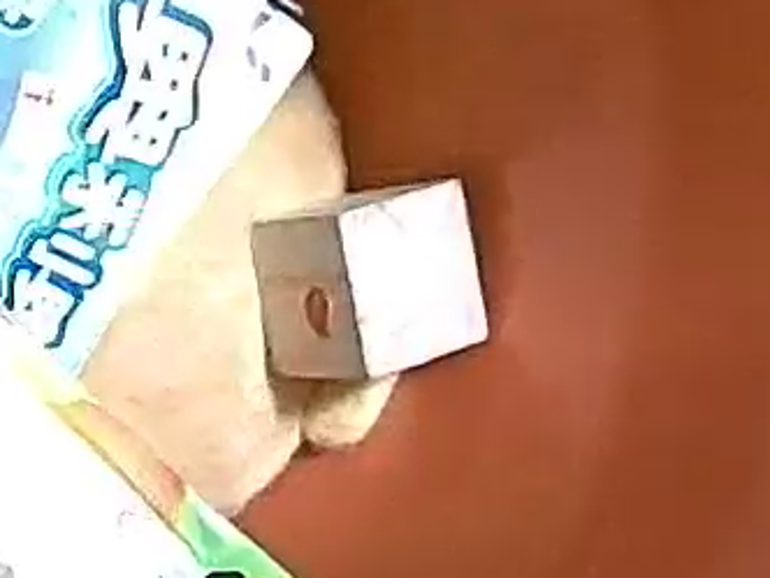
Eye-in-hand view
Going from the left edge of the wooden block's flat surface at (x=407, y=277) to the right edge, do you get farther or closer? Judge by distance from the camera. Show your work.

Normal (right, down, forward): (0.60, 0.24, -0.76)
Result: Farther.

